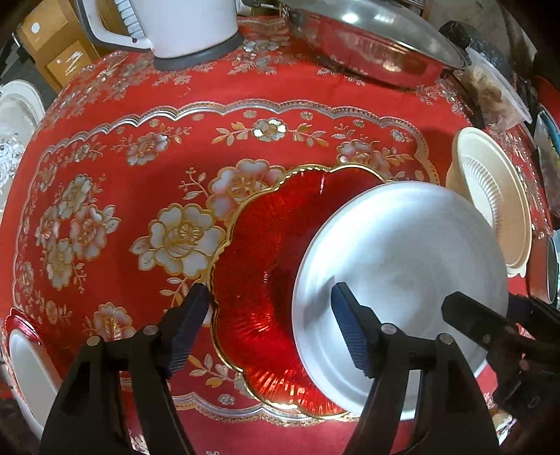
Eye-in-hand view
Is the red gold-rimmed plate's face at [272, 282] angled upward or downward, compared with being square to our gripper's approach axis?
Upward
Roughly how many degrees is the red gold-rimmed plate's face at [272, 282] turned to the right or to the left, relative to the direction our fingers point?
To the left by 3 deg
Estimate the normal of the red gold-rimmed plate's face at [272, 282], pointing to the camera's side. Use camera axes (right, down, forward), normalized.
x=0.01, y=-0.25, z=-0.97
